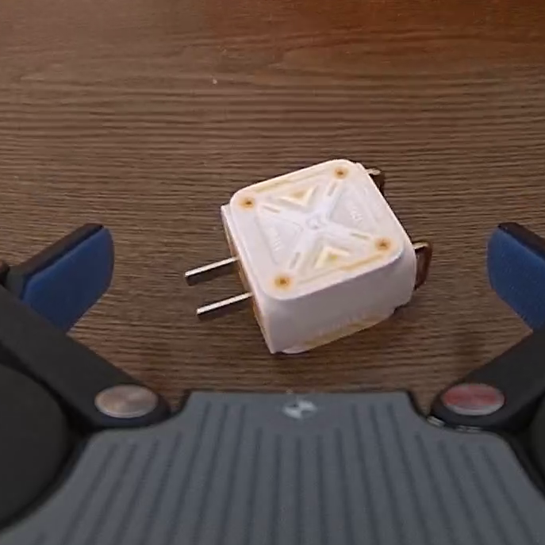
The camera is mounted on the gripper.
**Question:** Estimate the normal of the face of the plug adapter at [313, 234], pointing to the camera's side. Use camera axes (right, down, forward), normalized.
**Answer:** x=-0.09, y=-0.53, z=-0.84

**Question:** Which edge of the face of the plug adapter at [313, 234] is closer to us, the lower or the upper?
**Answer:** lower

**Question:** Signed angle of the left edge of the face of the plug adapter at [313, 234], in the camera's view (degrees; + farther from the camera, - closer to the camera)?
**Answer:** 2

